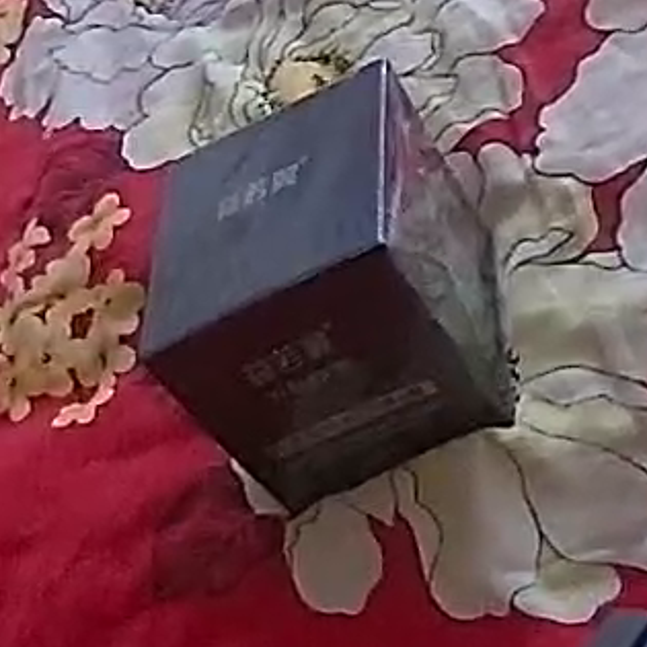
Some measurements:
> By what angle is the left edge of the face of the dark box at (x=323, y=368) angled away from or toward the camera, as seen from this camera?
3 degrees away.
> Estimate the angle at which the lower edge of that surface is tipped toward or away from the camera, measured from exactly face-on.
44 degrees away.
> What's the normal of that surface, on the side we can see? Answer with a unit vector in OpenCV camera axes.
(-0.05, 0.67, -0.74)
